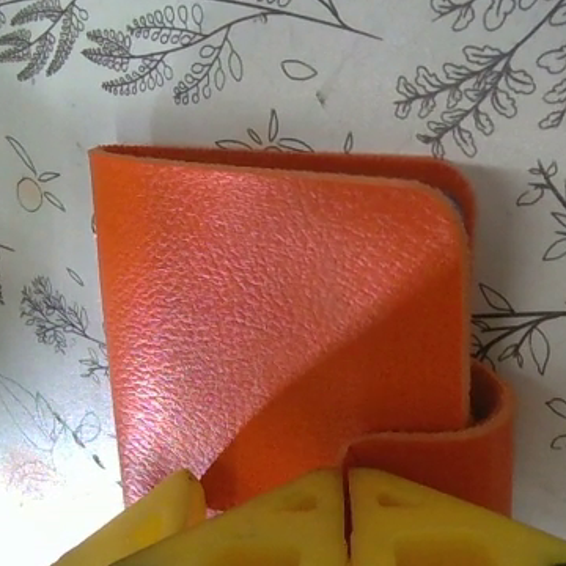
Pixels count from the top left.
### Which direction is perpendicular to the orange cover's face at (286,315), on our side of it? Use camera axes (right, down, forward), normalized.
(-0.53, 0.31, -0.79)

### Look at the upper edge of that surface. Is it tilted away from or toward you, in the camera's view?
toward

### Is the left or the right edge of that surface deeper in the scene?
left

